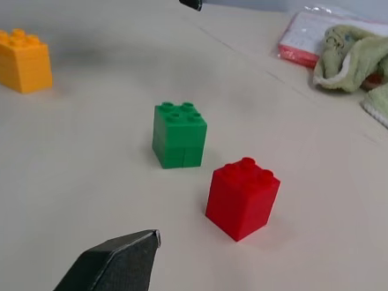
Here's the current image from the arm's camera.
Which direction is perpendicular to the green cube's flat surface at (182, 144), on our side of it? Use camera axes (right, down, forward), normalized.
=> x=0.30, y=0.50, z=-0.81
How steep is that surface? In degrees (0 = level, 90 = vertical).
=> 89°.
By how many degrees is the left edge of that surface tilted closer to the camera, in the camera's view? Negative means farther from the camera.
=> 19
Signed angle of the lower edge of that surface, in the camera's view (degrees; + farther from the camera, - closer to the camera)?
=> 31
